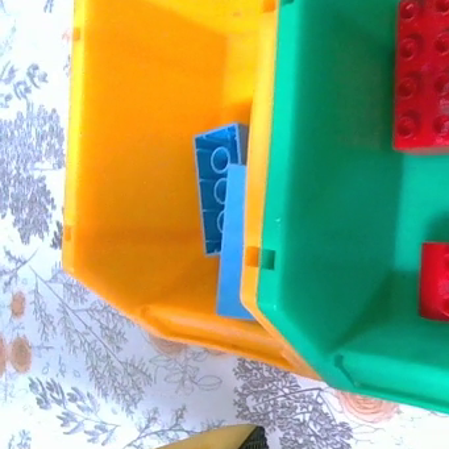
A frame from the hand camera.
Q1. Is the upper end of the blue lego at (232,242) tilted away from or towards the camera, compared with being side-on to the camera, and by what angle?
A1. Towards by 4 degrees

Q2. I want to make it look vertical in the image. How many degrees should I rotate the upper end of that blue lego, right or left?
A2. Turn it left by 4 degrees

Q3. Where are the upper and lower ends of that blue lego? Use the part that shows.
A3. (238,164) and (227,319)

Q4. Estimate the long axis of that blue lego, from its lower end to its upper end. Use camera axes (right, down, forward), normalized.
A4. (0.07, -1.00, -0.05)

